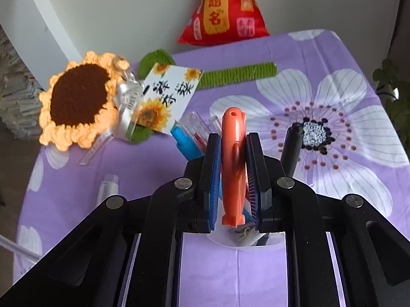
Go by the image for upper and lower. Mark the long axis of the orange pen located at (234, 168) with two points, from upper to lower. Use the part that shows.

(233, 107) and (235, 227)

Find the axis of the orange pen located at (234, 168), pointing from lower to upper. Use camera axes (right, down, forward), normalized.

[-0.01, -0.99, -0.15]

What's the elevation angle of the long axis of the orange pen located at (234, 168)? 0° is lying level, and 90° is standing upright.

35 deg

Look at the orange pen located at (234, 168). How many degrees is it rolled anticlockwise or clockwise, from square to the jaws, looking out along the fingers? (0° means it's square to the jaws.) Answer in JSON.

{"direction": "anticlockwise", "degrees": 1}

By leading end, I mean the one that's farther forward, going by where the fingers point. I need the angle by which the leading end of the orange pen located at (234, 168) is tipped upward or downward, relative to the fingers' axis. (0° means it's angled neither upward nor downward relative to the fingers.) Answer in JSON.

{"direction": "up", "degrees": 66}

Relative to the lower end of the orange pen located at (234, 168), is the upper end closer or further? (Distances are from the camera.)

Closer

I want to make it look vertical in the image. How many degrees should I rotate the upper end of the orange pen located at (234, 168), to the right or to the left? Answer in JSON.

{"turn": "right", "degrees": 1}

